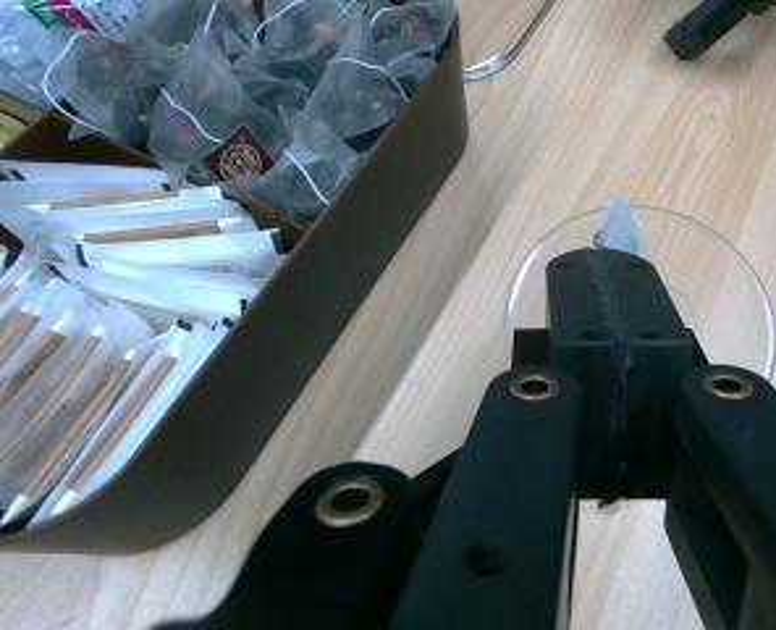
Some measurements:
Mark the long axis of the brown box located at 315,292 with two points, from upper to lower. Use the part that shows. 486,51 and 107,588
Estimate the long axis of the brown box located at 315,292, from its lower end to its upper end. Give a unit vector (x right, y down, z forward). [0.51, -0.83, 0.22]
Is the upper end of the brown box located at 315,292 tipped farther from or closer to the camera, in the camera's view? Farther.
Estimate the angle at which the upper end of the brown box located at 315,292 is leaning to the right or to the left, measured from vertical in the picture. 35 degrees right.
